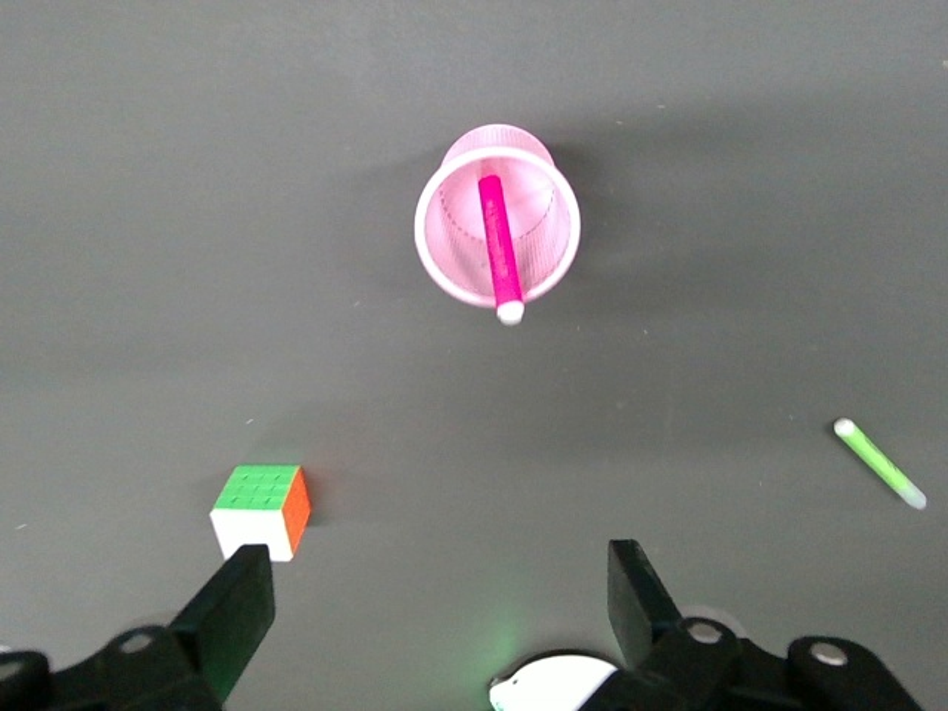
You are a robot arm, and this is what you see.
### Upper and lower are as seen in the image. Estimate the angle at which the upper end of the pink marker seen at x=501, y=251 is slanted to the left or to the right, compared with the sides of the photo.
Left by 10 degrees.

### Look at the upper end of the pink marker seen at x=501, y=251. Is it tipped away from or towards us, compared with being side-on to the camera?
Away.

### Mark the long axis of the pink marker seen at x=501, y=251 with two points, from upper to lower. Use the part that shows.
x=487, y=175 and x=513, y=324

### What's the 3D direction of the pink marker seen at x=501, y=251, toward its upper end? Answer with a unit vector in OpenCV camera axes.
x=-0.13, y=-0.91, z=0.38

